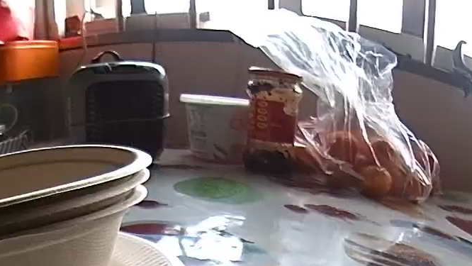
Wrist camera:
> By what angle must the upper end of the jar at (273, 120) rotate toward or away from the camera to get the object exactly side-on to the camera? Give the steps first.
Ends: upper (277, 69); lower (268, 171)
Axis, lower to upper (right, down, forward): [0.09, -0.99, -0.13]
Result: turn it away from the camera by 5 degrees
